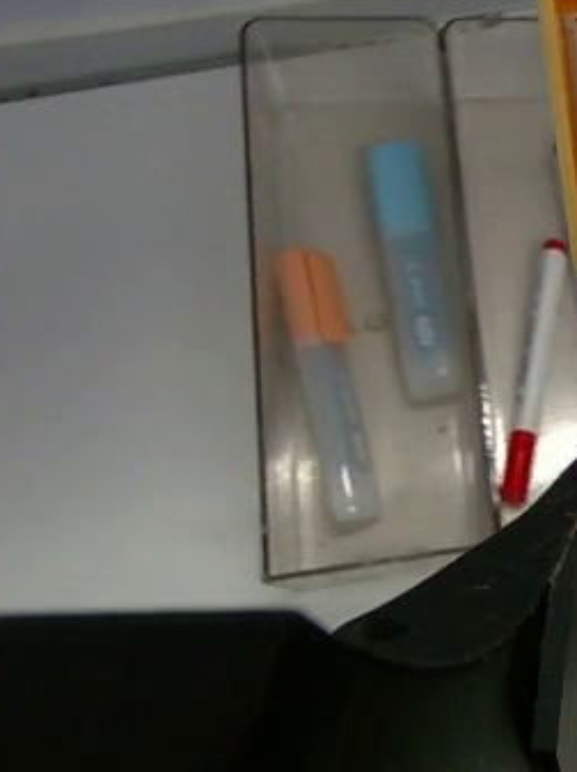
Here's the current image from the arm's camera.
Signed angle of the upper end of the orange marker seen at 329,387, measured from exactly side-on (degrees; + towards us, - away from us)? -6
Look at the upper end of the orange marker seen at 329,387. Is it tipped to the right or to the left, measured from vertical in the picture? Left.
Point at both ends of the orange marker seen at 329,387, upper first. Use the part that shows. 303,248 and 356,524
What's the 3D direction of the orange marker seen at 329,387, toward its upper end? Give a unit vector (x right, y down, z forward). [-0.18, -0.98, 0.12]
